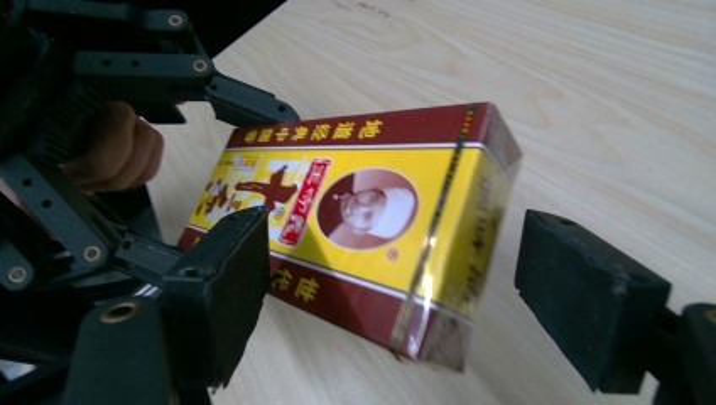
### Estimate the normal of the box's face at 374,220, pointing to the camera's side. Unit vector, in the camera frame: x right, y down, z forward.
[-0.60, -0.42, -0.69]

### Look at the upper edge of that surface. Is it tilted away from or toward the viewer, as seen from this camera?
away from the viewer

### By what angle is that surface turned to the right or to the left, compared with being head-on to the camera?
to the left by 38 deg

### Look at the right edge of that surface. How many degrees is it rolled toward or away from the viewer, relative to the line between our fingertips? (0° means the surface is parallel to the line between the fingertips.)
toward the viewer by 37 deg

